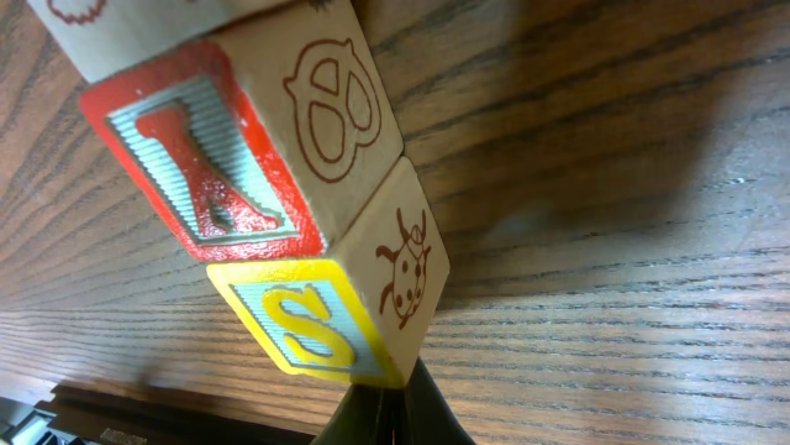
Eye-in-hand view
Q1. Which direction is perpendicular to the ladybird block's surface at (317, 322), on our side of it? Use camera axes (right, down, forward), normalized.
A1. x=-0.30, y=0.58, z=-0.76

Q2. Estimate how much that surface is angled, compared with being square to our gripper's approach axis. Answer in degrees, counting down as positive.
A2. 13

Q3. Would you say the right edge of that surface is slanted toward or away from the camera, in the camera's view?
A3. toward

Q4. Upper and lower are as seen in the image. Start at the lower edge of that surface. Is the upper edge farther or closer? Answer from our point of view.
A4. closer

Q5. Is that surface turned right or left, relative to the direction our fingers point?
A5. left

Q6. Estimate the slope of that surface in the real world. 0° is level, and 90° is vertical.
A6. 3°

